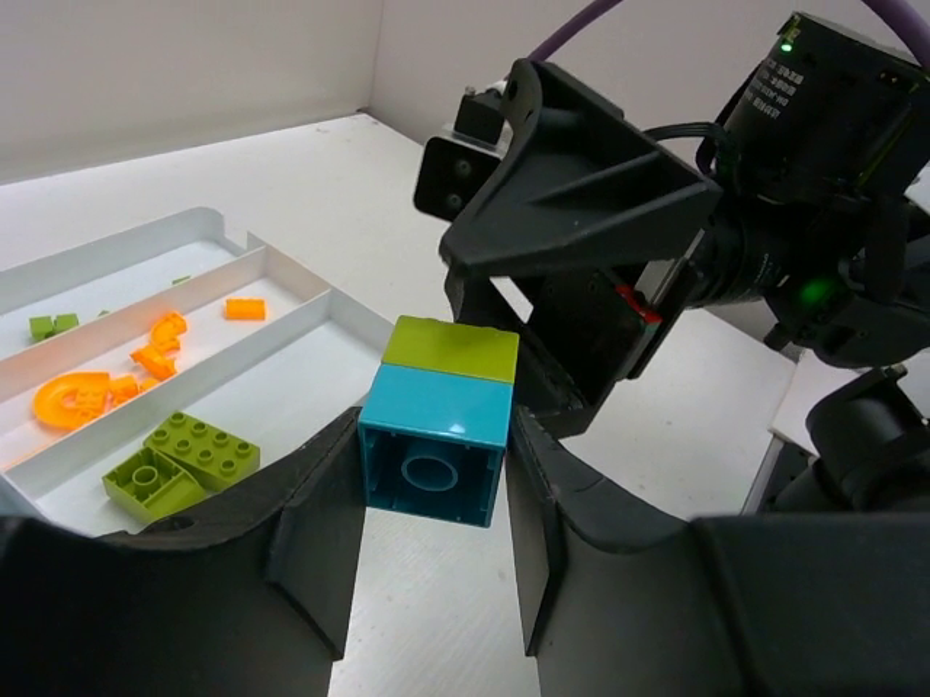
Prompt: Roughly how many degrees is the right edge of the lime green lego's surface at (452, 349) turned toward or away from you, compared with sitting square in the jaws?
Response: Away from me by 7°

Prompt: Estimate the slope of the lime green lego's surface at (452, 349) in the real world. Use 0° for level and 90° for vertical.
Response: 9°

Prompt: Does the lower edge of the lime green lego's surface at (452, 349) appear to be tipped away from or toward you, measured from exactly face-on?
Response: Toward me

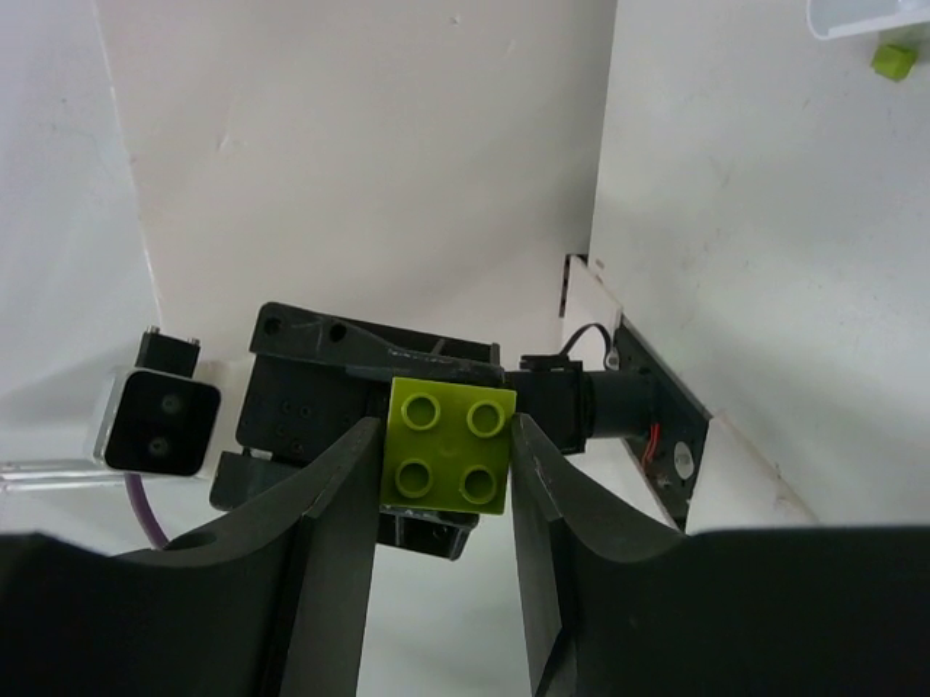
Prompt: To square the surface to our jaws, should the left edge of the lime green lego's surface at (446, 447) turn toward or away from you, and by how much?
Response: Turn it away from me by 2°

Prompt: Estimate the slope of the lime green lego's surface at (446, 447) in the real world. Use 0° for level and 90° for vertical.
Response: 87°

